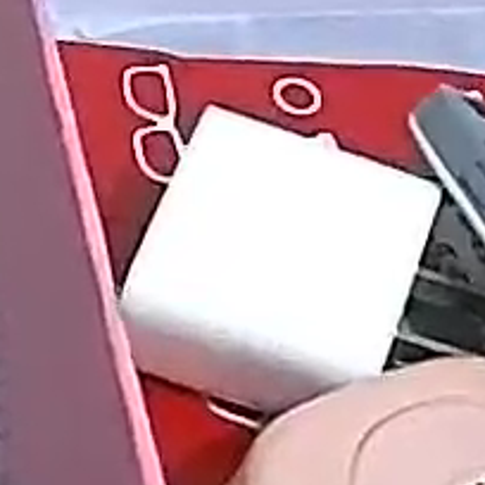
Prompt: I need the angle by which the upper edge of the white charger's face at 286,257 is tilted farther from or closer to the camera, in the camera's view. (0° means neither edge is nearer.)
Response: 37 deg farther from the camera

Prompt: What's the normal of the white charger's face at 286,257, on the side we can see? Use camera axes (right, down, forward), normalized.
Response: (0.15, -0.60, -0.79)

